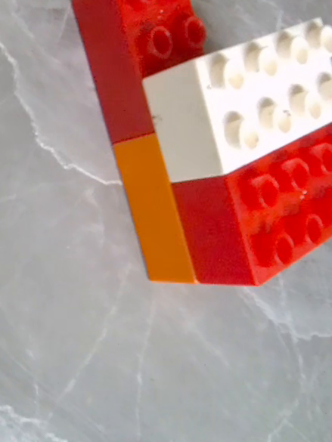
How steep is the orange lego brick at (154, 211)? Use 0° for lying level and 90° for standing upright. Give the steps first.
Ends: upper (131, 137); lower (177, 287)
Axis, lower to upper (right, down, forward): (-0.28, -0.95, -0.14)
Up: (0.75, -0.06, -0.66)
Result: 4°.
